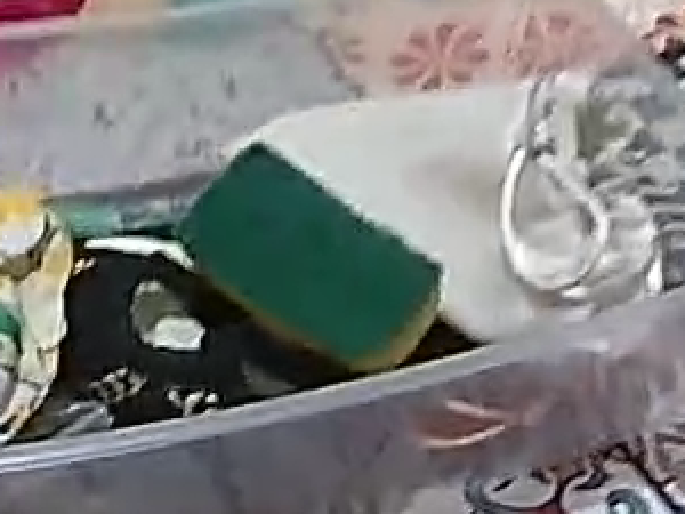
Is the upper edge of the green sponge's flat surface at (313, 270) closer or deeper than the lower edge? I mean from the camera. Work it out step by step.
Normal (right, down, forward): x=-0.04, y=-0.18, z=-0.98
Result: Deeper.
